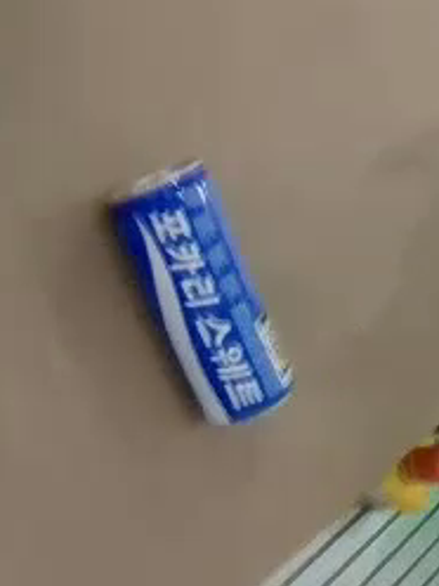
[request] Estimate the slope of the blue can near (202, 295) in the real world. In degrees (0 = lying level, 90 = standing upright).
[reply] 1°.
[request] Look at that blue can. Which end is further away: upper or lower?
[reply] The lower end.
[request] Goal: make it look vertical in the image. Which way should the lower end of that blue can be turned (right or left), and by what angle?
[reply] Turn it 22° left.
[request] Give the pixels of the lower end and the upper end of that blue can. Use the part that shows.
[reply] (252, 416) and (156, 173)
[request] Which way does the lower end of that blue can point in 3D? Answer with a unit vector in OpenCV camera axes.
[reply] [0.36, 0.90, 0.25]
